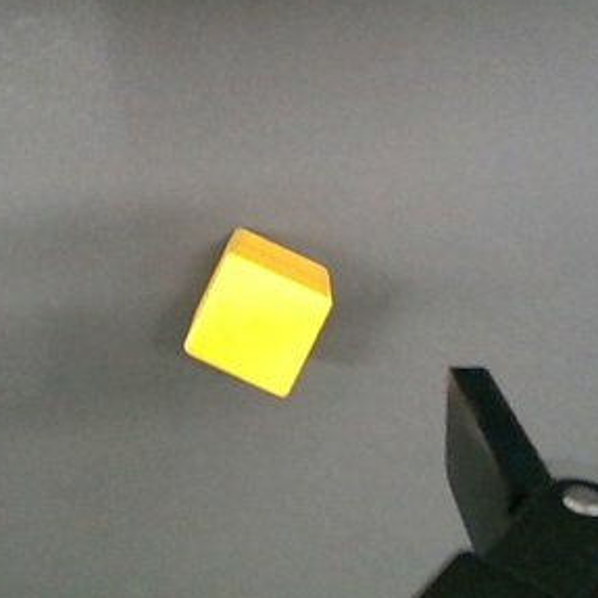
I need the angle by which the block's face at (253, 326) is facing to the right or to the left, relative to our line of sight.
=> 1 deg right
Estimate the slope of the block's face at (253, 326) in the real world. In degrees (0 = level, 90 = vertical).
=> 3 deg
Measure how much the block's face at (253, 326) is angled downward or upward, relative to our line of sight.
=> 21 deg down
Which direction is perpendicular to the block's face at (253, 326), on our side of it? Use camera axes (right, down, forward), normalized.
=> x=0.06, y=0.34, z=-0.94
